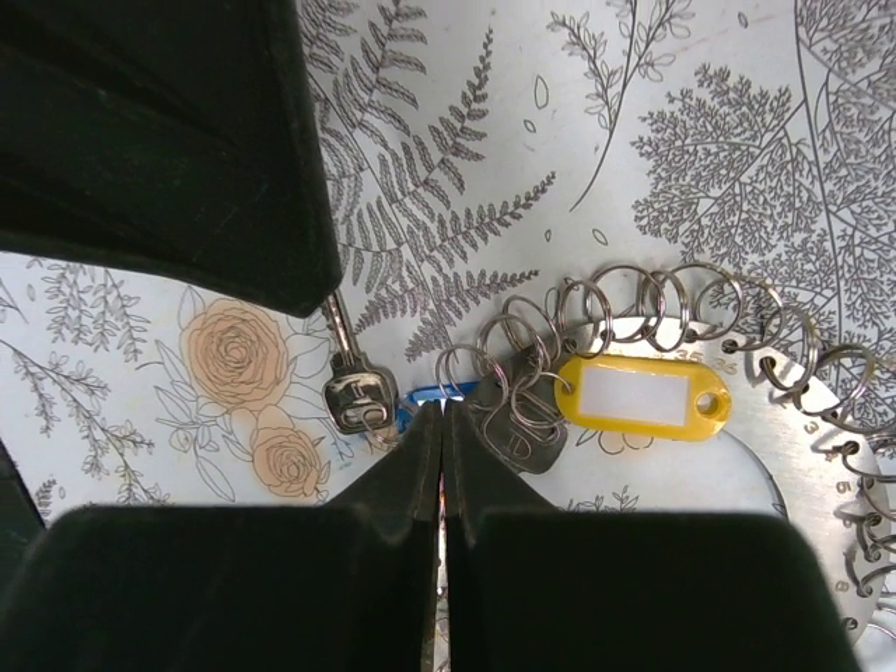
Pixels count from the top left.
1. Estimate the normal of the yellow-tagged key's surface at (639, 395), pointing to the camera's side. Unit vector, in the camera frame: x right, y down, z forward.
(-0.16, -0.01, -0.99)
